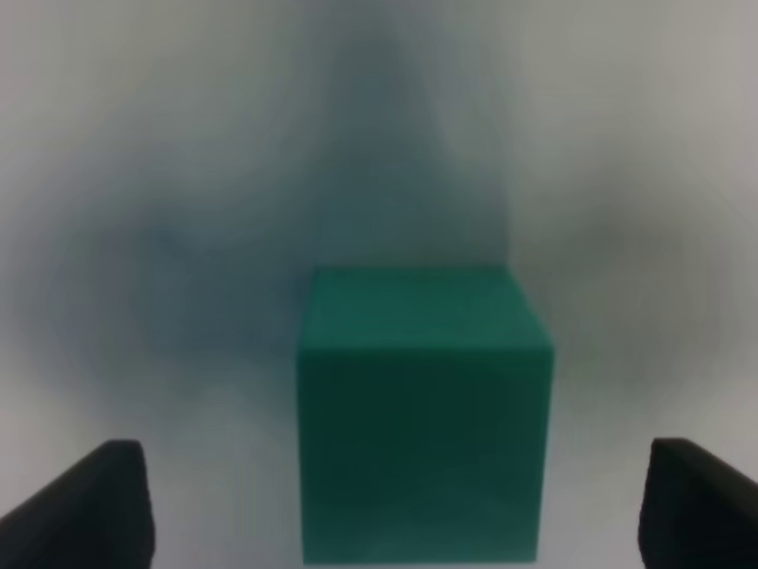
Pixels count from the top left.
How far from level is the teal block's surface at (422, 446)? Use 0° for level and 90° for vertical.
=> 1°
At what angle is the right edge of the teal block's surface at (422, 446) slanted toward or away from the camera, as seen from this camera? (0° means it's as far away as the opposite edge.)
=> away from the camera by 4°
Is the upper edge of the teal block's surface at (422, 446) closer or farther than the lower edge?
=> closer
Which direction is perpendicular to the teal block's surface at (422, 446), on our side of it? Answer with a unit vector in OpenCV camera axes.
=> (0.00, 0.29, -0.96)
